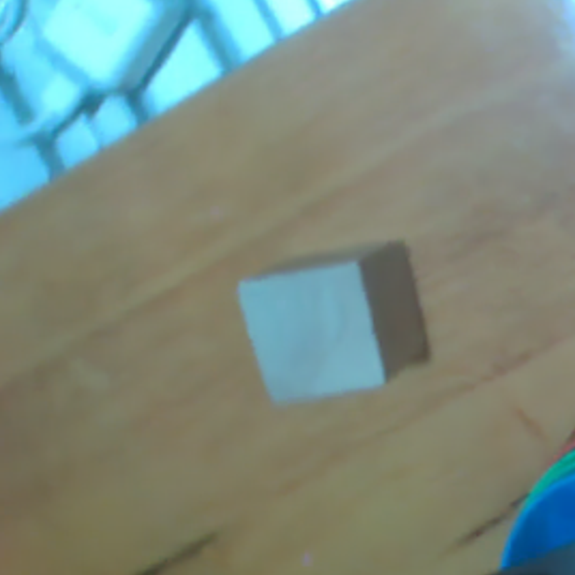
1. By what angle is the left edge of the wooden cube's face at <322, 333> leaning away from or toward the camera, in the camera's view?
Away from the camera by 22 degrees.
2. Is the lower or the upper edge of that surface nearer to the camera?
The upper edge.
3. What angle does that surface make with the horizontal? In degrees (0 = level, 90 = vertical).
1 degree.
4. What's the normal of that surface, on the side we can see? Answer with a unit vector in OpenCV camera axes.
x=-0.39, y=0.21, z=-0.90
